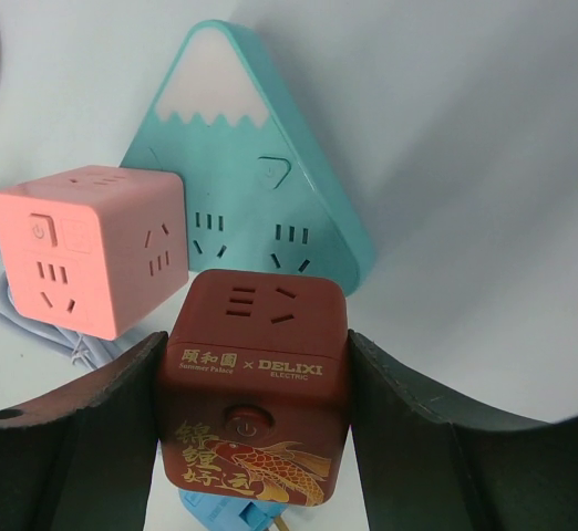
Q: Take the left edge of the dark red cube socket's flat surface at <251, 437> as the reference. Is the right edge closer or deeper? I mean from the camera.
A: closer
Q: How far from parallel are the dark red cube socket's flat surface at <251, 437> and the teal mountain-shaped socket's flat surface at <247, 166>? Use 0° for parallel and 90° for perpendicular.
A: 16°
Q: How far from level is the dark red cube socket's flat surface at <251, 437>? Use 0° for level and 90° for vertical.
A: 23°
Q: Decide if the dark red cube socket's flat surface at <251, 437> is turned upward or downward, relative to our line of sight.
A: downward
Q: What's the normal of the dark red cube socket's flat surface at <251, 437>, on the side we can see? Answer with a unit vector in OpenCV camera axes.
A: x=-0.08, y=0.48, z=-0.87
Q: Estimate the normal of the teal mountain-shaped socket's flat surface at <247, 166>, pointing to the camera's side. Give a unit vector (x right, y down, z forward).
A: x=-0.30, y=0.31, z=-0.90
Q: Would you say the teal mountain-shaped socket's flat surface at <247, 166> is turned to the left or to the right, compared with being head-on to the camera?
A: to the left
